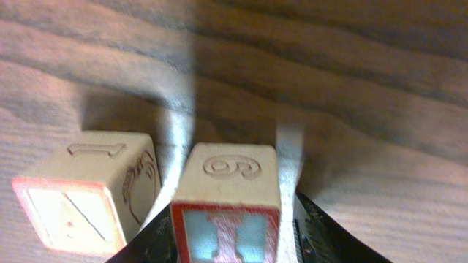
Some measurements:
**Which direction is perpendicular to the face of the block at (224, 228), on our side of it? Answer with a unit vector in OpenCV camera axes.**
(-0.08, 0.41, -0.91)

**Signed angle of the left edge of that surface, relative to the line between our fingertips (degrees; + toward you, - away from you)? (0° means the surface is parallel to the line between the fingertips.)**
-5

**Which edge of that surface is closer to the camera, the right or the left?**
the right edge

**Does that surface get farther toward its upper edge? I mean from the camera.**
no

